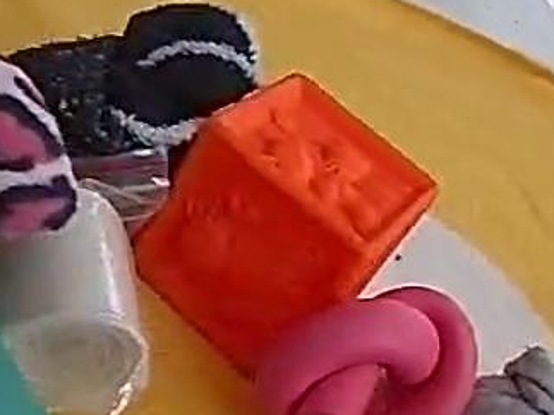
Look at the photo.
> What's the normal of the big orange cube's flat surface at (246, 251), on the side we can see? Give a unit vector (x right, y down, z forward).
[-0.43, 0.30, -0.85]
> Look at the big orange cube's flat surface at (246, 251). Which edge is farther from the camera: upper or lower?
Lower.
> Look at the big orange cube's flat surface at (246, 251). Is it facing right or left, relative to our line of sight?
Left.
